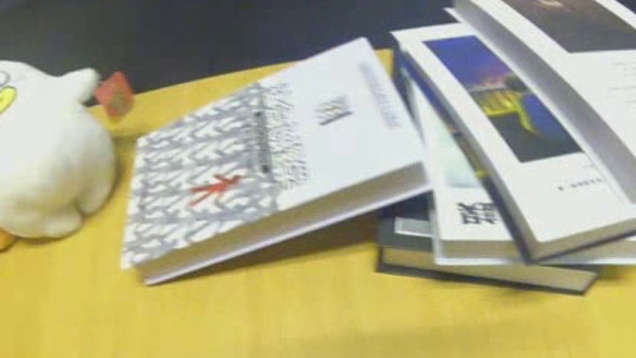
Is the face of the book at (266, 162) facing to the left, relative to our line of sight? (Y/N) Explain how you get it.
Normal (right, down, forward): x=-0.45, y=-0.55, z=-0.70
Result: Y
